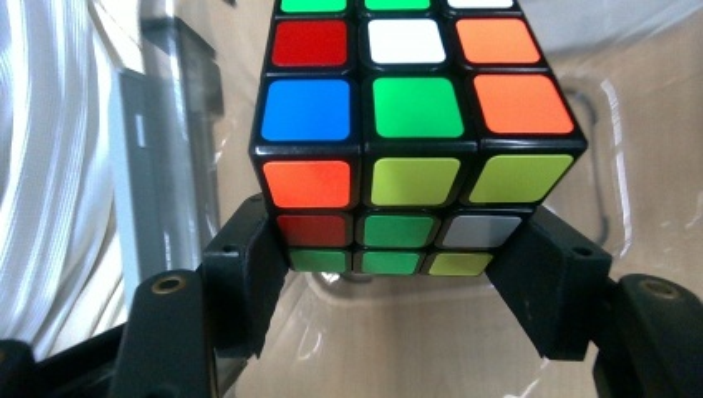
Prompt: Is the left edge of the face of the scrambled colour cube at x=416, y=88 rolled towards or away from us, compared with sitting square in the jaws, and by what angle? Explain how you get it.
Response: Normal (right, down, forward): (-0.02, -0.46, -0.89)
Line between the fingertips: (1.00, 0.01, 0.01)
Result: away by 2 deg

